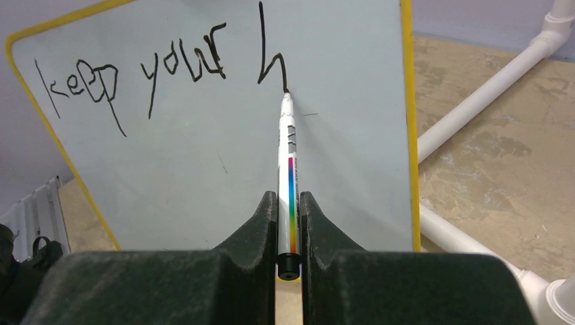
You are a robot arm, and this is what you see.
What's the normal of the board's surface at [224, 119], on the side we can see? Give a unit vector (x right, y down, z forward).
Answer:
(-0.27, 0.42, -0.86)
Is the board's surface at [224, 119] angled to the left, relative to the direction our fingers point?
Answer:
Yes
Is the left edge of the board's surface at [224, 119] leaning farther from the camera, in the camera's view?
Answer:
Yes
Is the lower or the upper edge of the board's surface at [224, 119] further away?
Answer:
Lower
